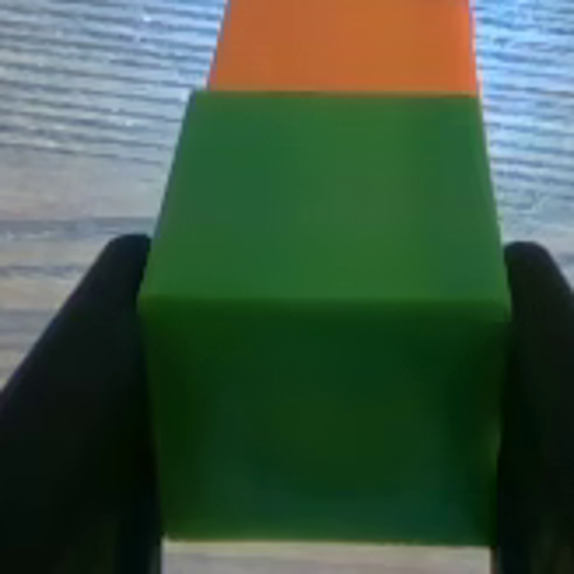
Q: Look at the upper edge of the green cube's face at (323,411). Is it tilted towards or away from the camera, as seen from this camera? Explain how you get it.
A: Normal (right, down, forward): (-0.08, 0.55, -0.83)
Result: towards
